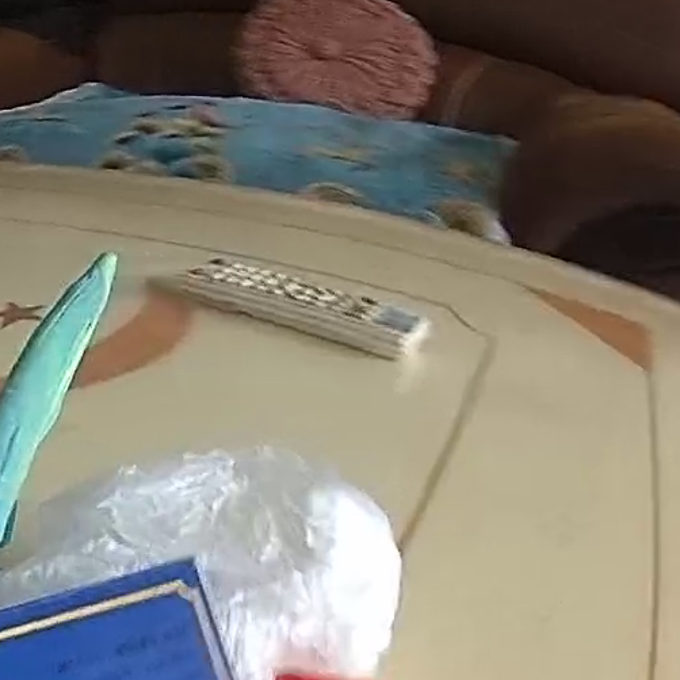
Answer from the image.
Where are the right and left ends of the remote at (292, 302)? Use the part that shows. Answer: (424, 344) and (158, 265)
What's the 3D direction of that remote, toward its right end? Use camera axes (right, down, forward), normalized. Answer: x=0.90, y=0.28, z=-0.33
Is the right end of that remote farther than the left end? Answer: no
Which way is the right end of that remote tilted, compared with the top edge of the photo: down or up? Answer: down
